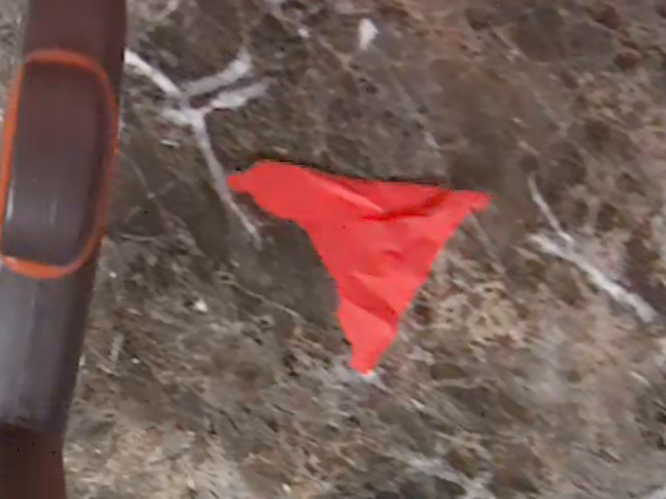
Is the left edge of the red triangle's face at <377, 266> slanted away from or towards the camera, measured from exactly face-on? towards
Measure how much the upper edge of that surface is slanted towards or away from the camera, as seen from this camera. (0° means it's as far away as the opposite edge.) 3 degrees away
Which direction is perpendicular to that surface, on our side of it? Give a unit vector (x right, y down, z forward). x=0.32, y=-0.06, z=-0.95
